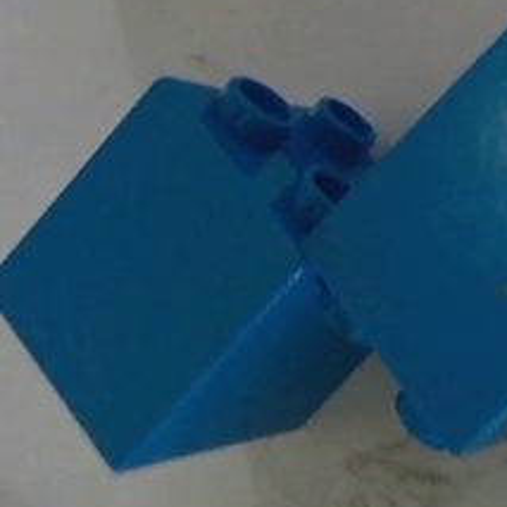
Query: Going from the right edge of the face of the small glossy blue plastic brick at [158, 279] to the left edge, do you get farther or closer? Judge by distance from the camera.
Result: farther
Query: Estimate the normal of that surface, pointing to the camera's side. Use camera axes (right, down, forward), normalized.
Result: [-0.68, -0.01, -0.73]
